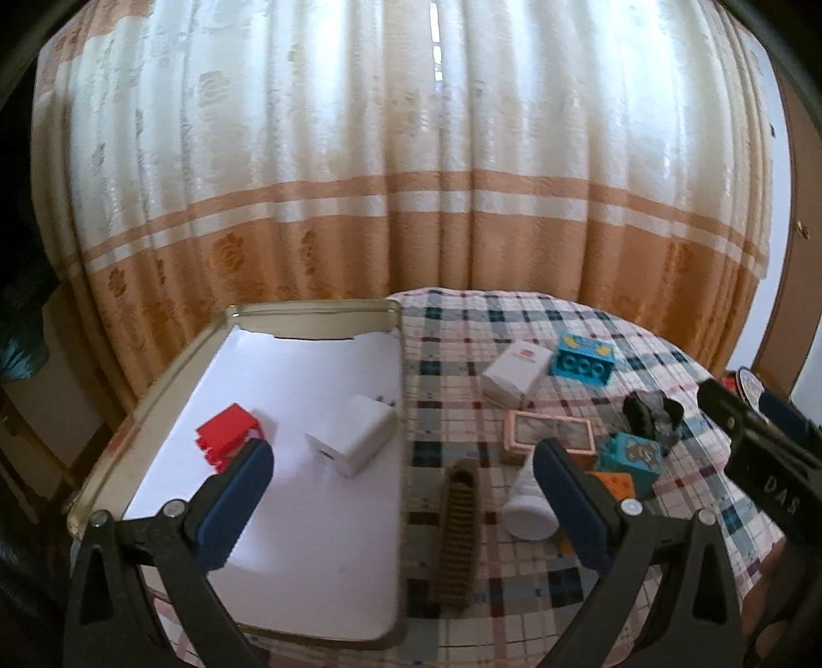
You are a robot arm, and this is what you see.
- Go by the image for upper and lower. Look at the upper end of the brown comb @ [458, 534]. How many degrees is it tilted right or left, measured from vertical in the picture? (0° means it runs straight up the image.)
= right by 7 degrees
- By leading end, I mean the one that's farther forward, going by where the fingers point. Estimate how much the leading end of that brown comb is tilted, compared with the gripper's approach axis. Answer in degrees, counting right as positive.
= 12
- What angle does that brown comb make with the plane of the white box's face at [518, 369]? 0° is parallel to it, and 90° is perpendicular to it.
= 3 degrees
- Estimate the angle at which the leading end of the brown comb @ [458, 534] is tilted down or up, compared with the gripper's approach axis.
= up by 17 degrees
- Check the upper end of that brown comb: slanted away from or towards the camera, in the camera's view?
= away
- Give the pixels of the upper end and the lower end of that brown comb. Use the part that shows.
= [465, 458] and [447, 608]
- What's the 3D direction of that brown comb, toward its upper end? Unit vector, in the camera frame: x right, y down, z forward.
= (0.17, -0.48, 0.86)
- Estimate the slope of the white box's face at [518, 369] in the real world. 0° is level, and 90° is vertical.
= 2 degrees
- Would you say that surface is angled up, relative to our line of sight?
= yep
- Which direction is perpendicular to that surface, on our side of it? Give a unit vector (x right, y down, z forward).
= (0.01, -0.85, -0.53)
